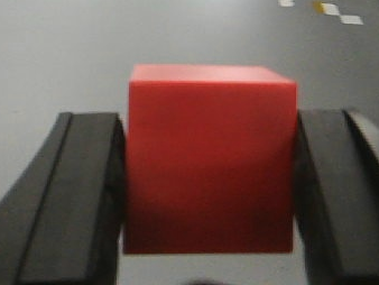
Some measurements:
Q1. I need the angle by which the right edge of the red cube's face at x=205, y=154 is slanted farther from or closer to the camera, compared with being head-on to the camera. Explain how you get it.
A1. Normal (right, down, forward): [0.06, 0.39, -0.92]
Result: Farther by 6°.

